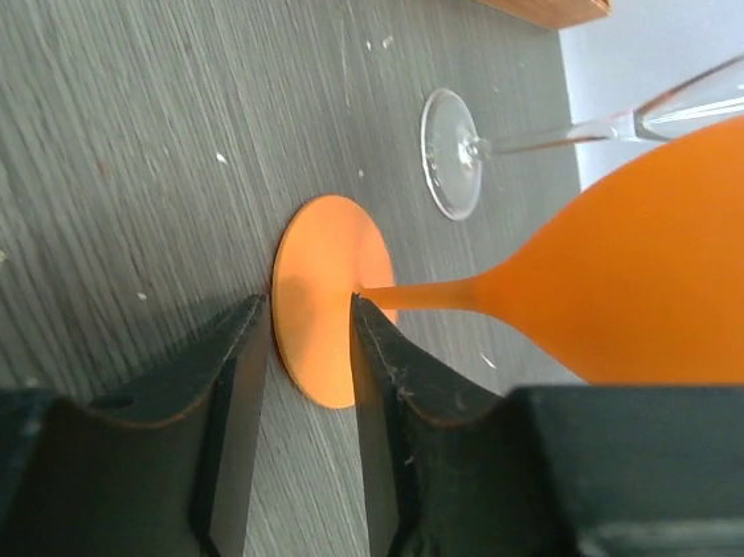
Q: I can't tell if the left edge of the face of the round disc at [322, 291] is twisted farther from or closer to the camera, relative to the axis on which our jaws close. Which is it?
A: Closer.
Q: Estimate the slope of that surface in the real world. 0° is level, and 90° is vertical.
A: 3°.
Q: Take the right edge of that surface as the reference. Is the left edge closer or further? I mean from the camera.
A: Closer.
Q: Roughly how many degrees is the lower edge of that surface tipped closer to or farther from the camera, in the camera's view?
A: 1° closer.
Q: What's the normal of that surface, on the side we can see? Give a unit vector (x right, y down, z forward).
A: x=0.83, y=-0.03, z=-0.56
